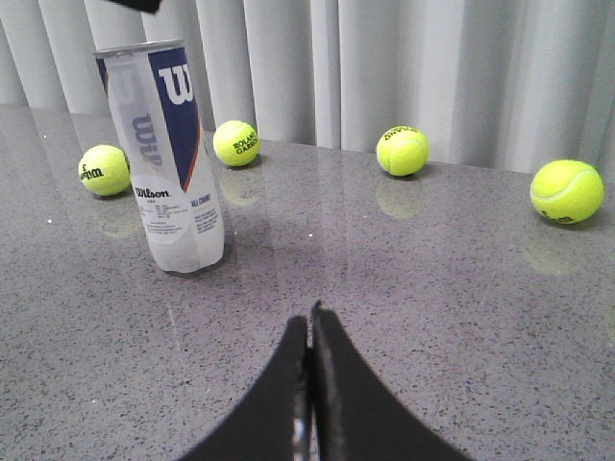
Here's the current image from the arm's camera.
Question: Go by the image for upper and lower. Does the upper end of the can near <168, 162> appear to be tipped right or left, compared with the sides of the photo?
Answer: Left

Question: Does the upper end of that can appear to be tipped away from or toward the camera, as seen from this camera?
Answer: Toward the camera

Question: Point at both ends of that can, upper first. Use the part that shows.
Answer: <139, 43> and <194, 271>

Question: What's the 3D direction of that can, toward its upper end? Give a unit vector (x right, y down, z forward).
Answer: (-0.04, -0.80, -0.60)

